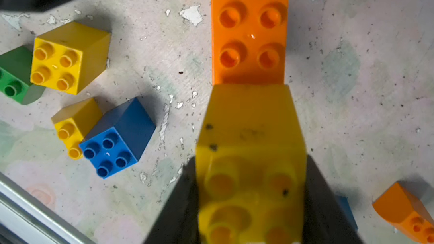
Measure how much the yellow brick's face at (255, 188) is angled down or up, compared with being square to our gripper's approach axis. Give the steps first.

Normal (right, down, forward): (-0.04, 0.42, -0.91)
Fingers: (0.08, -0.73, 0.68)
Result: 22 deg up

